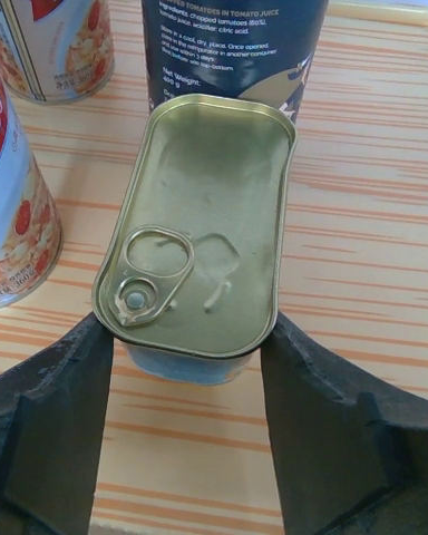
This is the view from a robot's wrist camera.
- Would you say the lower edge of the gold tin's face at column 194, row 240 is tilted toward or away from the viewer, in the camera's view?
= toward
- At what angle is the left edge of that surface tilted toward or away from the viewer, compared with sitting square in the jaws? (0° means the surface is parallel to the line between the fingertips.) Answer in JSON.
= {"direction": "away", "degrees": 1}
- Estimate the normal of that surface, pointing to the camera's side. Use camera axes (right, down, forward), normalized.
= (0.04, -0.45, -0.89)
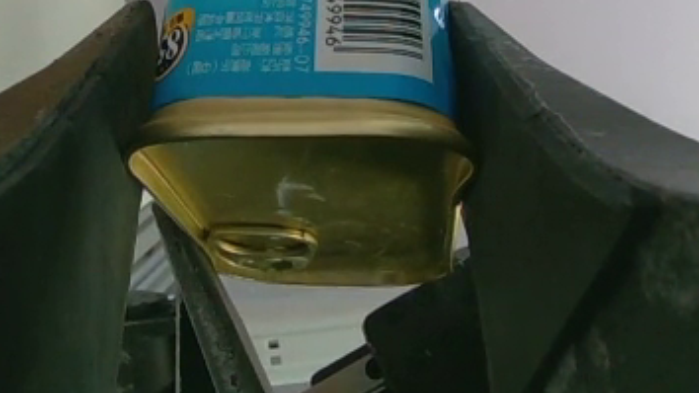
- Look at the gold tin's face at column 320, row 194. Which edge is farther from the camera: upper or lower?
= lower
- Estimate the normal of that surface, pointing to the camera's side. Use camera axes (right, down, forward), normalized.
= (-0.02, 0.92, -0.38)
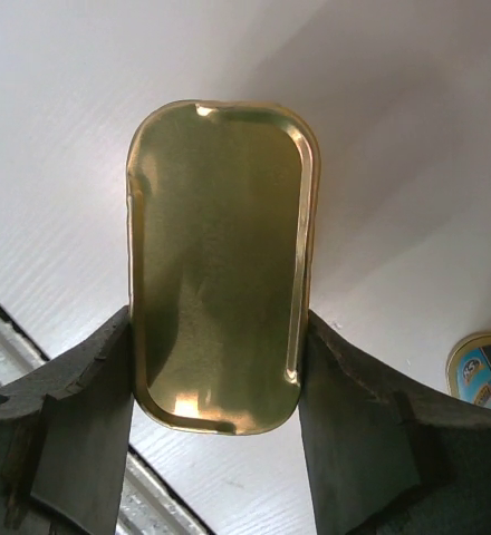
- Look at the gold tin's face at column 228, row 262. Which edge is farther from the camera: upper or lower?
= lower
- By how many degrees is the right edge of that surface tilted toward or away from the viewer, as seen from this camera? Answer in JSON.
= {"direction": "toward", "degrees": 4}
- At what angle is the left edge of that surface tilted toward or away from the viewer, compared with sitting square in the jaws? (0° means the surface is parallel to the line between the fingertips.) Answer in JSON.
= {"direction": "away", "degrees": 6}
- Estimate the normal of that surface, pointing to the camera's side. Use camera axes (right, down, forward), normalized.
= (-0.04, 0.21, -0.98)
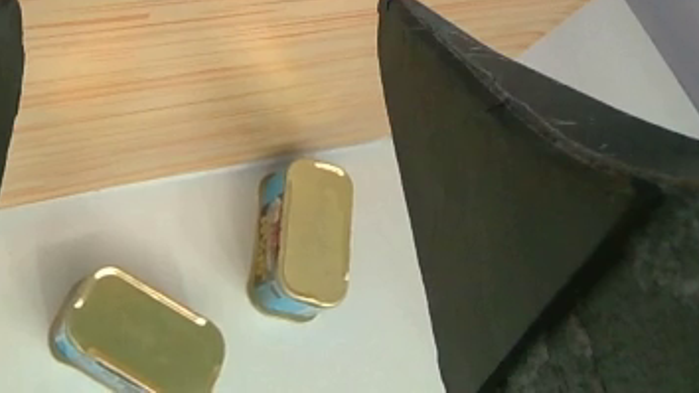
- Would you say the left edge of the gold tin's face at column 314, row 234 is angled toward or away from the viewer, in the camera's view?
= toward
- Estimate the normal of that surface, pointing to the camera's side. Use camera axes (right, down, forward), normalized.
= (0.42, -0.28, -0.86)
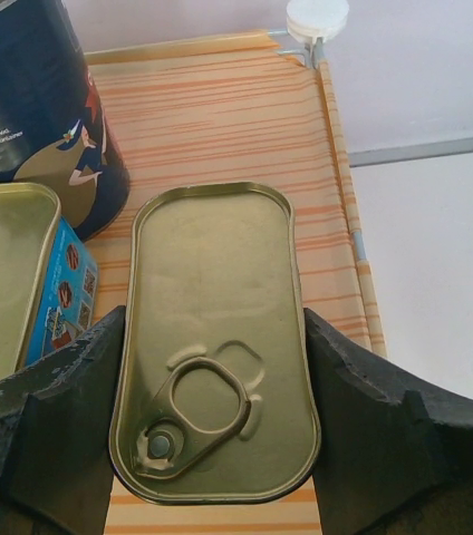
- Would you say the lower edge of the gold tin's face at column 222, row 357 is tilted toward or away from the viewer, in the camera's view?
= toward
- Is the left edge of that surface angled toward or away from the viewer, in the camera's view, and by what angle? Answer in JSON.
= {"direction": "away", "degrees": 7}
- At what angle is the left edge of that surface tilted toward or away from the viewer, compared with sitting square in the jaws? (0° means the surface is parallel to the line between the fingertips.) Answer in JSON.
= {"direction": "away", "degrees": 7}
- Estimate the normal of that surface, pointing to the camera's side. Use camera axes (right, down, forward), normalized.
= (-0.08, -0.53, -0.84)
